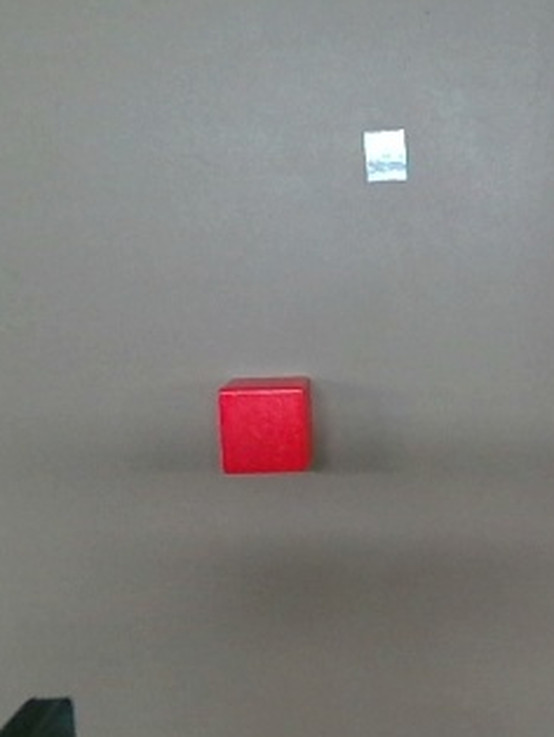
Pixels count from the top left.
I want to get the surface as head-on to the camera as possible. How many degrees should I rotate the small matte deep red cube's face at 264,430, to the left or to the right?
Turn it right by 7°
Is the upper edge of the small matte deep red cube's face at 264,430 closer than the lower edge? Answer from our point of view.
Yes
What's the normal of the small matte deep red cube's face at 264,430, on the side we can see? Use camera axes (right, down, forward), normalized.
[-0.11, 0.13, -0.99]
